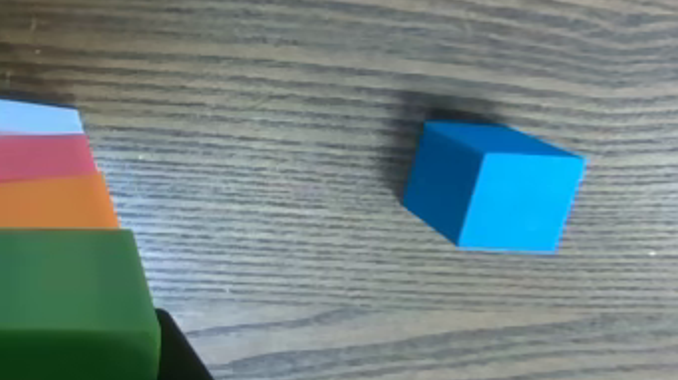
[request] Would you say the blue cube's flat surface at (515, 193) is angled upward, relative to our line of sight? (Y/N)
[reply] N
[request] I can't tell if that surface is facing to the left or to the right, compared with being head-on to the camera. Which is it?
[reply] right
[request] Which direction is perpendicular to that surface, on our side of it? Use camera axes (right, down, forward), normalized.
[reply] (0.41, 0.37, -0.83)
